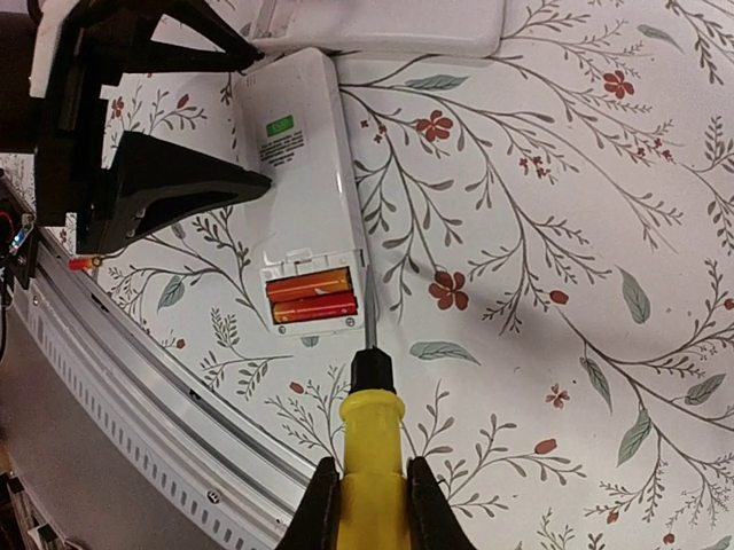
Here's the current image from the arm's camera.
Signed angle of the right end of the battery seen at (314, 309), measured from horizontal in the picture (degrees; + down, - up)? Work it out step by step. Ends: right (356, 302); left (272, 315)
Result: -9
